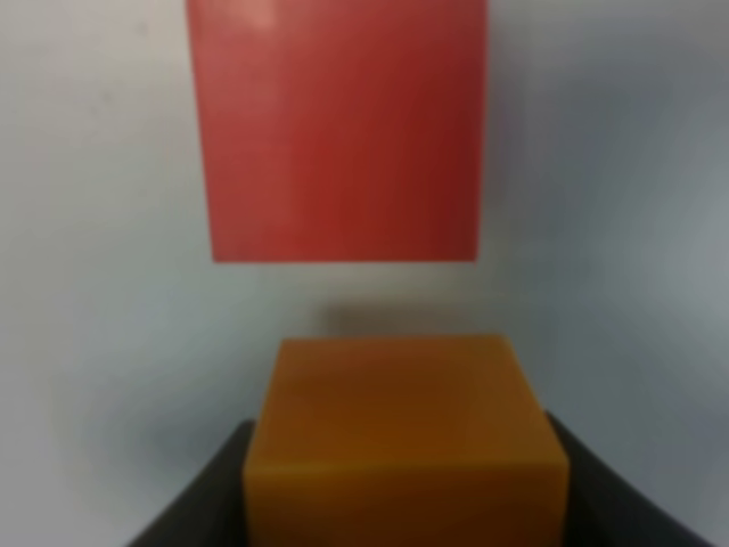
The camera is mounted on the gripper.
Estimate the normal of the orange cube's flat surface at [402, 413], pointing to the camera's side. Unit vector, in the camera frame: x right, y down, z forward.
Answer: [0.01, -0.92, -0.40]
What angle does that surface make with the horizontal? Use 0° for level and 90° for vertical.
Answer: 85 deg.
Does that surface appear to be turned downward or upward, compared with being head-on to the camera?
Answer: Upward.
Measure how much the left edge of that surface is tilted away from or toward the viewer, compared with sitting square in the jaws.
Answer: Toward the viewer by 1 deg.
